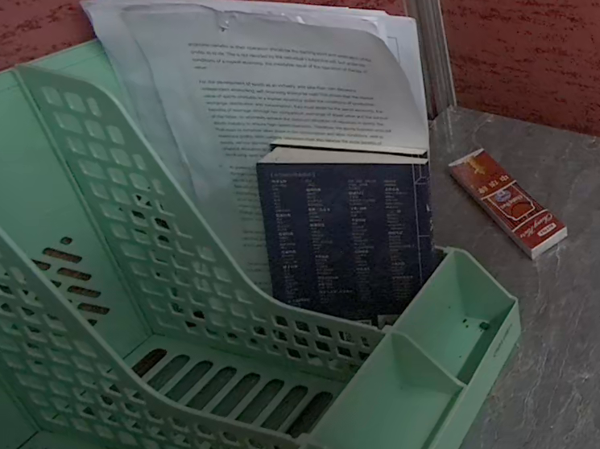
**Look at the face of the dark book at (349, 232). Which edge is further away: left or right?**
The left edge.

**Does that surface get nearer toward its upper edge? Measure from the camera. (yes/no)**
Yes.

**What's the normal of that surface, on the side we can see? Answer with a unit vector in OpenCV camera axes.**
[-0.43, 0.51, -0.74]

